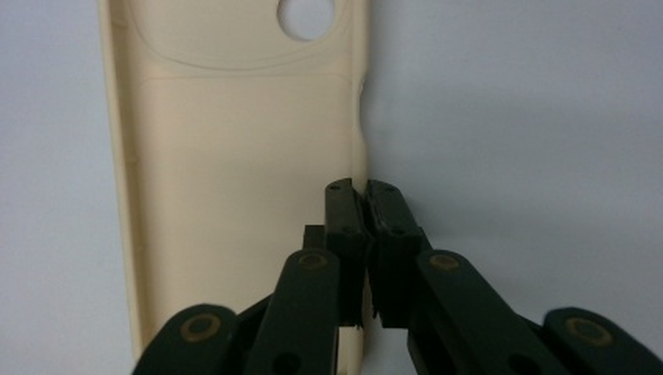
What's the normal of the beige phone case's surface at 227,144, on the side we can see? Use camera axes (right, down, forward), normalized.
[-0.16, 0.21, -0.96]
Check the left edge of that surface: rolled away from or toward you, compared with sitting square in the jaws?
Away
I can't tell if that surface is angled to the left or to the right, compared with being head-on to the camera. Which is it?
Left
